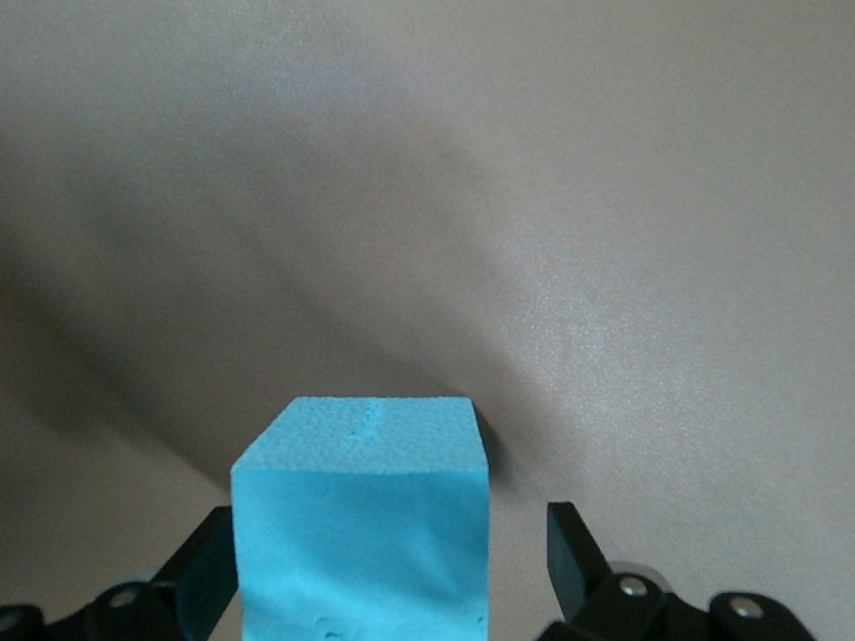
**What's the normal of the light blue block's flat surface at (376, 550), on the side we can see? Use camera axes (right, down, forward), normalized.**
(-0.02, 0.11, -0.99)

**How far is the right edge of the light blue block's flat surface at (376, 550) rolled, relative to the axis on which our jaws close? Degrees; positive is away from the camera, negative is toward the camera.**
-2

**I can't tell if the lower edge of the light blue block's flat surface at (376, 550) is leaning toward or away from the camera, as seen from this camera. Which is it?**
away

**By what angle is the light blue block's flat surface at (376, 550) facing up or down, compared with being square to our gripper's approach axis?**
0°

